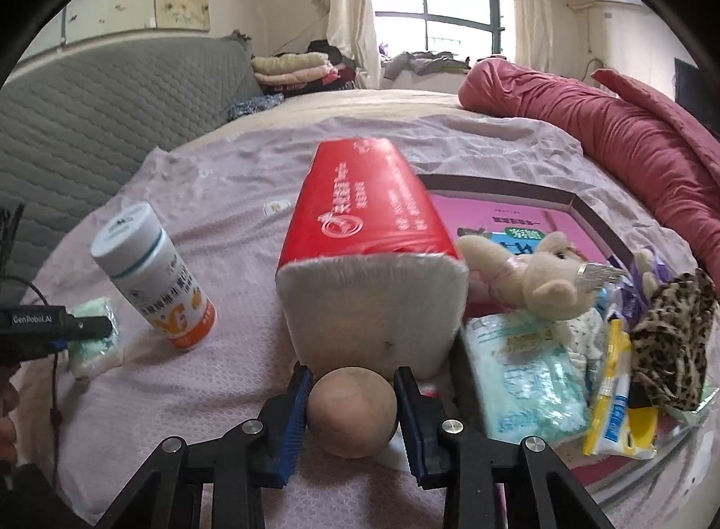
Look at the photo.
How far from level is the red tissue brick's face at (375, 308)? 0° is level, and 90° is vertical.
85 degrees
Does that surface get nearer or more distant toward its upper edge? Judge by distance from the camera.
Nearer
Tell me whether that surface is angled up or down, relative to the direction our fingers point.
Down
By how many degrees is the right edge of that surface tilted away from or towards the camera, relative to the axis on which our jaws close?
2 degrees away
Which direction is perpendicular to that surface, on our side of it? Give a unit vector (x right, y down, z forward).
[0.05, 0.58, -0.81]
